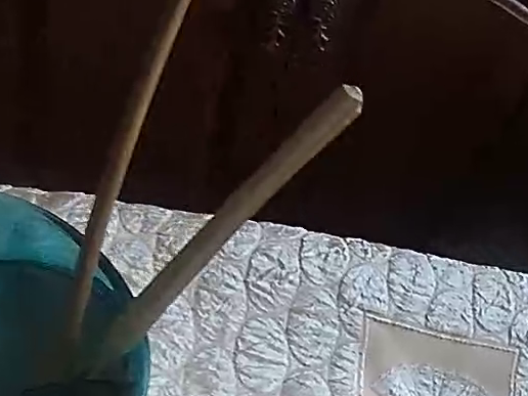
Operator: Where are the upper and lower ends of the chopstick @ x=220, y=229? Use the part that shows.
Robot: x=360, y=92 and x=89, y=375
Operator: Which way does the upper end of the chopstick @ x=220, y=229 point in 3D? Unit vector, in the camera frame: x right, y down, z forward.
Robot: [0.65, -0.65, -0.39]
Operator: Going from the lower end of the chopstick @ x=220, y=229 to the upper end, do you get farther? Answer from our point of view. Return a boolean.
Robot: False
